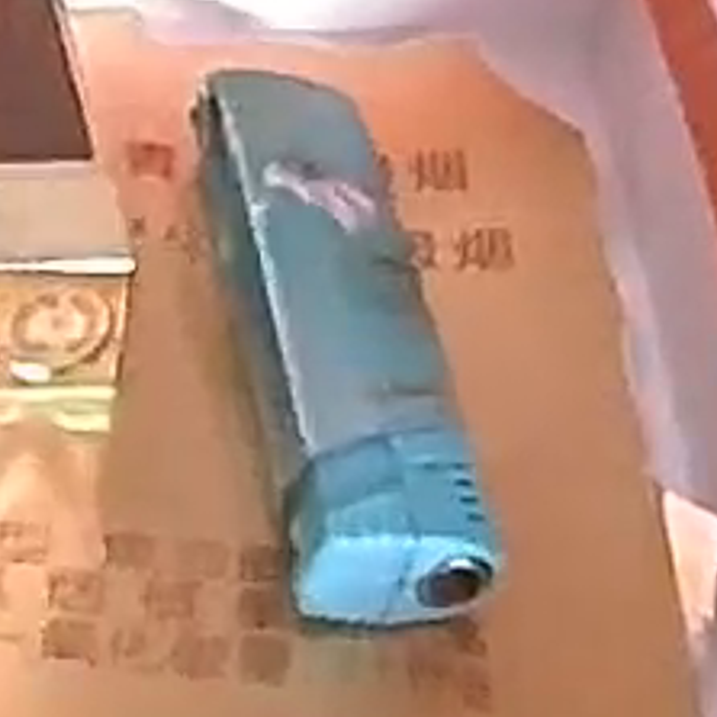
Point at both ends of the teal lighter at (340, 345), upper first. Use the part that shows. (258, 58) and (411, 634)
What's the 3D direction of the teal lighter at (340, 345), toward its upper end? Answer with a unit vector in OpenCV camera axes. (-0.19, -0.68, 0.71)
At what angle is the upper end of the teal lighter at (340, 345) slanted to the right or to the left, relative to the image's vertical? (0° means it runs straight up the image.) 15° left
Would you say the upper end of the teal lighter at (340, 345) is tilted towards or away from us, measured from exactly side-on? away
